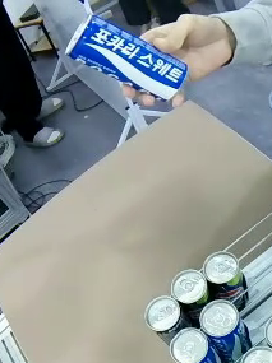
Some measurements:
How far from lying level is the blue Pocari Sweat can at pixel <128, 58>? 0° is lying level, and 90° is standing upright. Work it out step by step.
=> Ends: right <180, 87>; left <76, 31>
Axis, left to right (right, down, forward): (0.87, 0.42, 0.26)
Up: (-0.34, -0.61, -0.71)
Result: 48°
